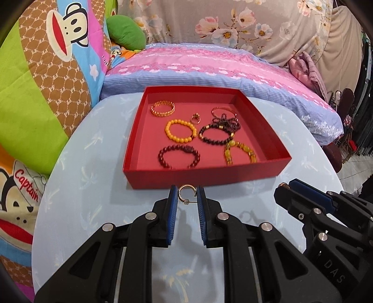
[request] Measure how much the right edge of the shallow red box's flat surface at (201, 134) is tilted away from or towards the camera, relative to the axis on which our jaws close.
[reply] Away from the camera by 2 degrees.
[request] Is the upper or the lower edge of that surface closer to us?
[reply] The lower edge.
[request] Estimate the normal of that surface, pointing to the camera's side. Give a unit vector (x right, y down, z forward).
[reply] x=0.05, y=-0.66, z=-0.75
